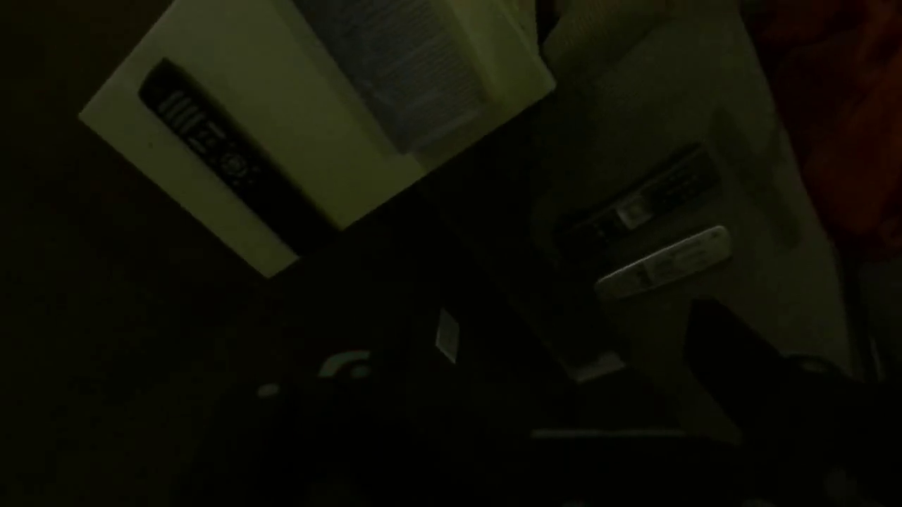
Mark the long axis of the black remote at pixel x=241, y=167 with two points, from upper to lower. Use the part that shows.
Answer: x=148, y=72 and x=320, y=248
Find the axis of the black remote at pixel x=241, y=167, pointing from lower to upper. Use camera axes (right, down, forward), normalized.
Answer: [-0.54, -0.68, -0.49]
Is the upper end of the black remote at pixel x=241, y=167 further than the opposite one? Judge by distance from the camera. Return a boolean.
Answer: false
